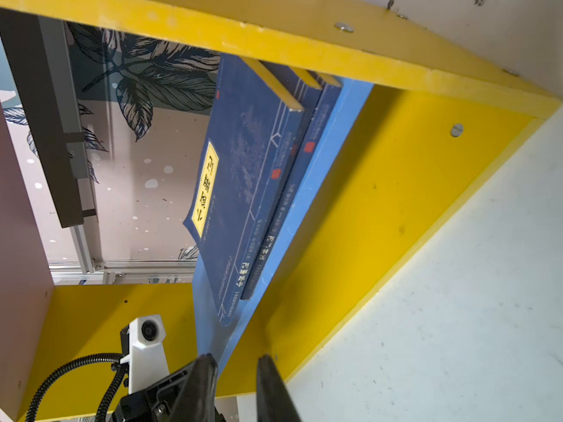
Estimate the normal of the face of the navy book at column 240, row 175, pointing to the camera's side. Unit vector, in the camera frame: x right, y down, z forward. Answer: [-0.84, 0.07, -0.54]
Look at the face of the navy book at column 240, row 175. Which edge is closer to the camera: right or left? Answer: The right edge
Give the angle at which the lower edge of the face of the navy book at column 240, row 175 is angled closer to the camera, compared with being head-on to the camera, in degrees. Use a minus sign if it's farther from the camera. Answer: -3
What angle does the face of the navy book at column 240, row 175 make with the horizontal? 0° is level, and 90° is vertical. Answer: 10°
